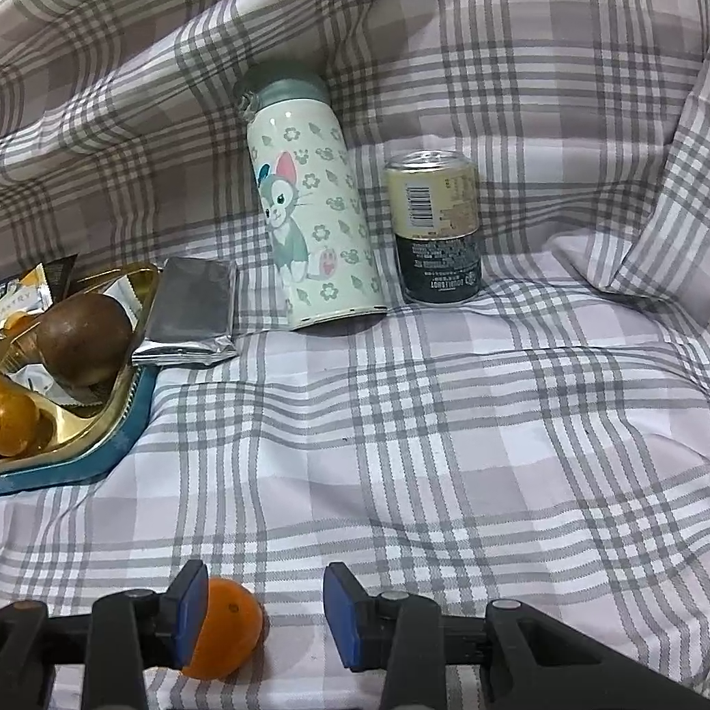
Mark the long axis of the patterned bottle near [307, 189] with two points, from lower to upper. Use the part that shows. [337, 321] and [272, 61]
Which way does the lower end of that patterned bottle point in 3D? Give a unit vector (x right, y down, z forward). (0.19, 0.98, -0.02)
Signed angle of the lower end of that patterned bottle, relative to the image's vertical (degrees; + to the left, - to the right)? -14
